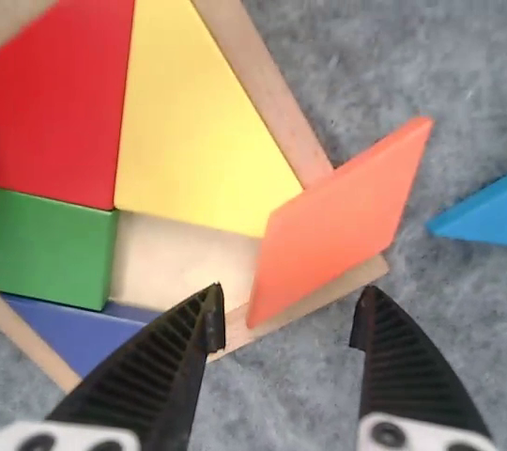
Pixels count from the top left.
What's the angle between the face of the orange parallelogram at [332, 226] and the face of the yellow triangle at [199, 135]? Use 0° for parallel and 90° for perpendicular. 2°
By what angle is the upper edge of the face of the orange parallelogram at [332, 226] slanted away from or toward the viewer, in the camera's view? 24° toward
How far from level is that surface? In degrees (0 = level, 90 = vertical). 1°
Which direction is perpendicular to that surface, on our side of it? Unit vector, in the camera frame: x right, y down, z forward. x=0.02, y=0.40, z=-0.92
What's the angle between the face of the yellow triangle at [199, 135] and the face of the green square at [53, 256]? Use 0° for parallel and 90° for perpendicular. 1°
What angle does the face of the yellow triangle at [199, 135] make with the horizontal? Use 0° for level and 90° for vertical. 2°
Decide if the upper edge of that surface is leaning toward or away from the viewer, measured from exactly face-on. toward
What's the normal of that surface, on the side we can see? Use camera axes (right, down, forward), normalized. x=-0.01, y=0.39, z=-0.92
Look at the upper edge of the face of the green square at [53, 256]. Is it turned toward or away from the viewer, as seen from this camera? toward
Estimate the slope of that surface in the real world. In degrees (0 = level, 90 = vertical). 1°
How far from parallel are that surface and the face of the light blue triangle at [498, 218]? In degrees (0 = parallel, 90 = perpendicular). 1°
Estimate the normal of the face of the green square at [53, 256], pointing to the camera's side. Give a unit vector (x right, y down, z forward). x=0.01, y=0.39, z=-0.92
